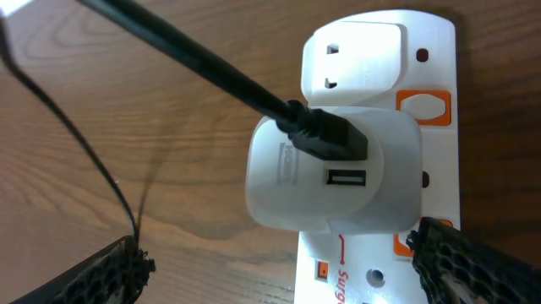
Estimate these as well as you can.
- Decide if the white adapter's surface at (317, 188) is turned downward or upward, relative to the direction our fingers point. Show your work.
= Normal (right, down, forward): (-0.47, -0.15, -0.87)
Fingers: (0.00, -0.42, 0.91)
Result: Upward.
